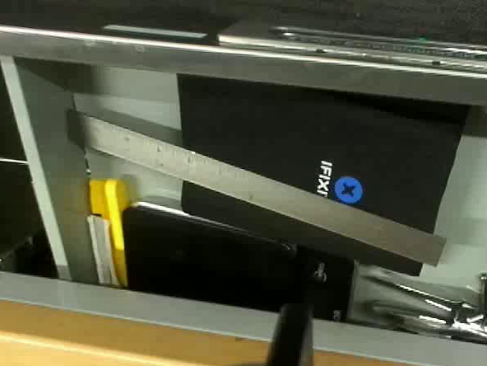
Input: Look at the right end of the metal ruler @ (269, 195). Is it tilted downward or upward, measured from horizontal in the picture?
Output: Down
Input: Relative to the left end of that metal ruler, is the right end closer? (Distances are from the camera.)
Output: Yes
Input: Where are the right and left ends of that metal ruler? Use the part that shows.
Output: (440, 255) and (75, 125)
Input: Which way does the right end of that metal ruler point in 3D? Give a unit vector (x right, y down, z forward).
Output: [0.87, 0.29, -0.40]
